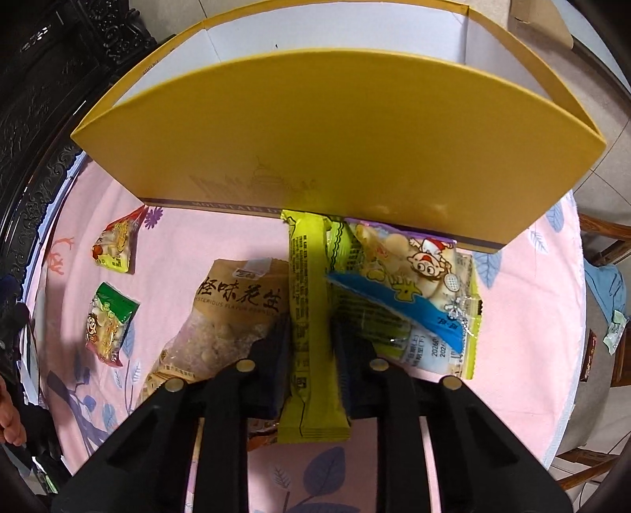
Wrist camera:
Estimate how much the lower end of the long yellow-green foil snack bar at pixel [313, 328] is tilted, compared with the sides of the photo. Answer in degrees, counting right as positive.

-1

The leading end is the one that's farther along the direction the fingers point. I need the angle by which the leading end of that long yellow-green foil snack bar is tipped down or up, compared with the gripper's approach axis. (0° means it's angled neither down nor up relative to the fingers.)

Up by 45 degrees.

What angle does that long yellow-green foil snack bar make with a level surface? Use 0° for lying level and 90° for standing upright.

9 degrees.

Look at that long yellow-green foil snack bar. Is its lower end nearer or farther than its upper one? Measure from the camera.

Nearer.

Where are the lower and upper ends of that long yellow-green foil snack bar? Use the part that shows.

[311, 444] and [315, 211]

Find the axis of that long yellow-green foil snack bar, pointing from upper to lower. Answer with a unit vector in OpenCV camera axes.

(-0.01, 0.86, -0.51)

